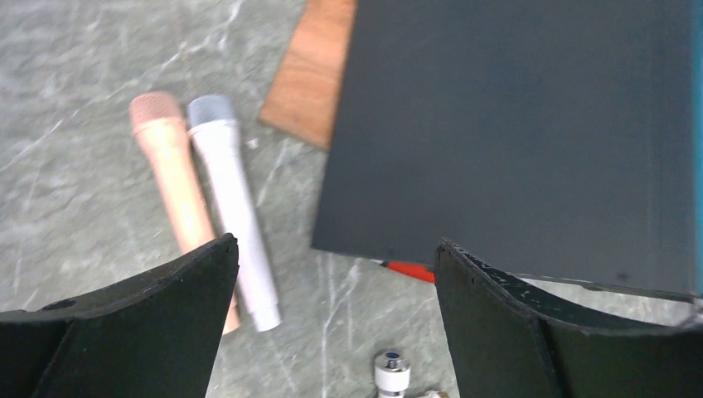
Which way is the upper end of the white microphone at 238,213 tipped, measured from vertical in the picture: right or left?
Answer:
Left.
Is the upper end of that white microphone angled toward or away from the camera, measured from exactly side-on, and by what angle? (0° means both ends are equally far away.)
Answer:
0 deg.
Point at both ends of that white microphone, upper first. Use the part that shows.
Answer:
205,95 and 271,328
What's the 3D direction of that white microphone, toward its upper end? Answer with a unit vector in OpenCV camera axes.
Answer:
[-0.26, -0.97, -0.04]
